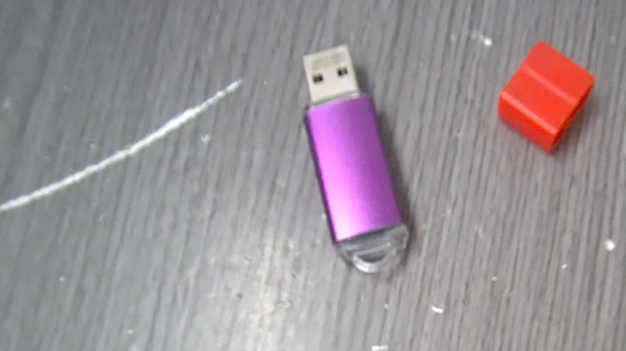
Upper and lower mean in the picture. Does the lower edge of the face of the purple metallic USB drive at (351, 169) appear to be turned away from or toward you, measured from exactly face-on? Toward
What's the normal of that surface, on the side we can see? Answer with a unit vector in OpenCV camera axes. x=-0.25, y=-0.49, z=-0.83
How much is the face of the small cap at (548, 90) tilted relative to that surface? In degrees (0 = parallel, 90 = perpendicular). 3 degrees
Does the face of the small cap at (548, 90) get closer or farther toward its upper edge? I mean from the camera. Farther
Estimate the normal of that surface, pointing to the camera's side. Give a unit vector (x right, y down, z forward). x=-0.31, y=-0.49, z=-0.82
